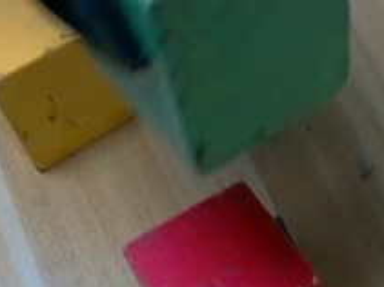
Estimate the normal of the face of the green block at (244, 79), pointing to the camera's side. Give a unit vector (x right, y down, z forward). (0.50, 0.42, -0.76)
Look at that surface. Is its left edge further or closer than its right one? Closer.
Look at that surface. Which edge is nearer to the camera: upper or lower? Upper.
